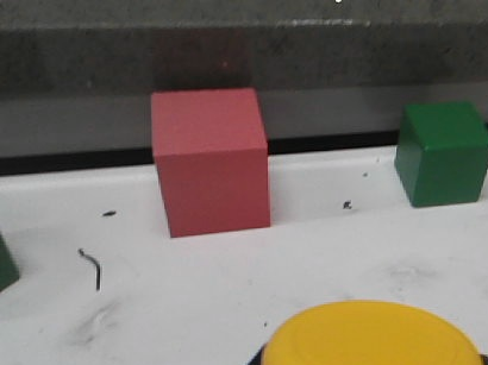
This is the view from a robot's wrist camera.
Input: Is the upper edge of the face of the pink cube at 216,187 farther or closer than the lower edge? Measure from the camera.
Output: closer
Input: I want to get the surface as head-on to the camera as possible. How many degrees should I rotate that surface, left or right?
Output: turn it 5° left
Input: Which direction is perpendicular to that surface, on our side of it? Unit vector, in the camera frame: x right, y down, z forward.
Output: (0.10, 0.63, -0.77)
